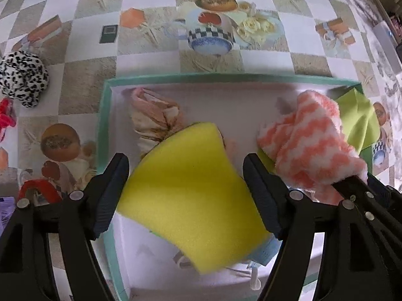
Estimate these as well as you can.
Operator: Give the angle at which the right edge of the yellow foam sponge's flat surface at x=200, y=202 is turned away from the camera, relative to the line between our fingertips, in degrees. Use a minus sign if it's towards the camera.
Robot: 1
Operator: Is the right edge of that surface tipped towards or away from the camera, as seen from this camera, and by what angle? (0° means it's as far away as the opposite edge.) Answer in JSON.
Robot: {"direction": "away", "degrees": 7}
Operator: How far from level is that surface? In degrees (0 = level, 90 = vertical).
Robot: 11°
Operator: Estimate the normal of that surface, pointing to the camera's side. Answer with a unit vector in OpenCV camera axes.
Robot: (0.12, -0.20, -0.97)
